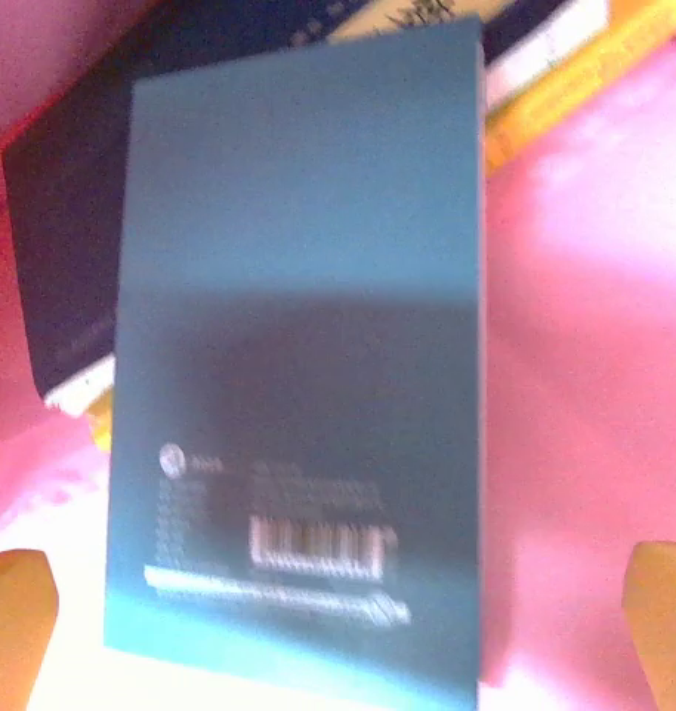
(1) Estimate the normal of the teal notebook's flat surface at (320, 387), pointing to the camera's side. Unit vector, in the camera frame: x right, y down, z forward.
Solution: x=-0.32, y=-0.11, z=-0.94
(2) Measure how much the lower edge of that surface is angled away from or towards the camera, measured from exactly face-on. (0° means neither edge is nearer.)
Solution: 4° towards.
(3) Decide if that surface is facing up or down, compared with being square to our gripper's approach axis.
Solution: Up.
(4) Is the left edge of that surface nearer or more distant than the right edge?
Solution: More distant.
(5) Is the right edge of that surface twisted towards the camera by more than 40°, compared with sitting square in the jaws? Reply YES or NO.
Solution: NO
